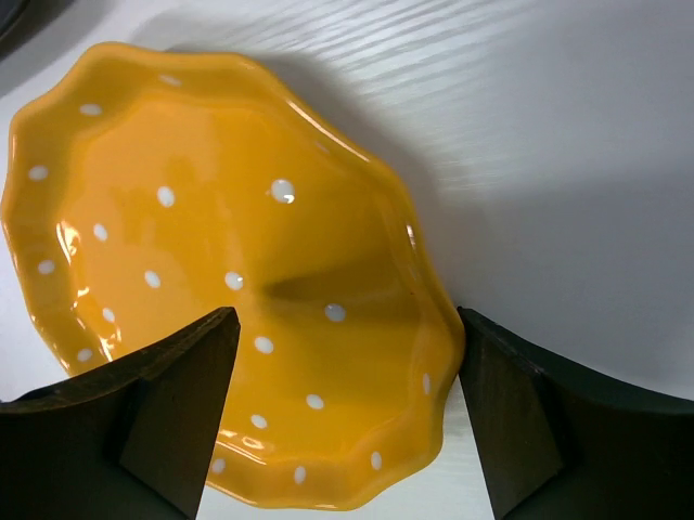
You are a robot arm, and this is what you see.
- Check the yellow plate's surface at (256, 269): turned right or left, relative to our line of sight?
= Left
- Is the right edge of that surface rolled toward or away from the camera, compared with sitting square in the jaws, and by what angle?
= 19° toward the camera
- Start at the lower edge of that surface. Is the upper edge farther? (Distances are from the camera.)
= No
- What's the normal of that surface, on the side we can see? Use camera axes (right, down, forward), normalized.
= x=-0.34, y=0.36, z=-0.87
